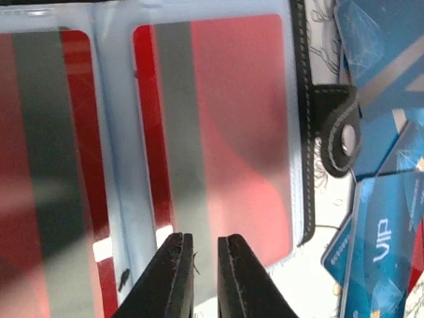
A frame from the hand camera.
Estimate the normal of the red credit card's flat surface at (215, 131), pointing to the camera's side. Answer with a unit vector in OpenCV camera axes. (0.61, 0.21, -0.76)
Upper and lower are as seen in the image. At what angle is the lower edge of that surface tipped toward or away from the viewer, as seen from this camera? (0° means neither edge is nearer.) away by 12 deg
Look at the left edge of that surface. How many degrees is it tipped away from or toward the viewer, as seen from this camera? toward by 39 deg
